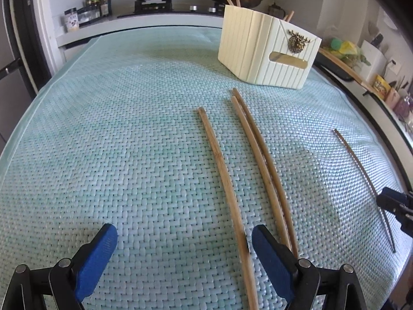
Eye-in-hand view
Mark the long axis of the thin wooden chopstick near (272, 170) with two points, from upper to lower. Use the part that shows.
(233, 88) and (297, 258)
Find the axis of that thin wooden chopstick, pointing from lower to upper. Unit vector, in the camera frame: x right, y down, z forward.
(-0.15, -0.78, 0.61)
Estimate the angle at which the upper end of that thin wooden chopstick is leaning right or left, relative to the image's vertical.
left by 20 deg
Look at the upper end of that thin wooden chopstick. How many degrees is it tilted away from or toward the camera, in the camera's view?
away by 35 deg
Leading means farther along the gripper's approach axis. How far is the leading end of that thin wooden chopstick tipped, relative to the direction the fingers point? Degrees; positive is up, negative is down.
43
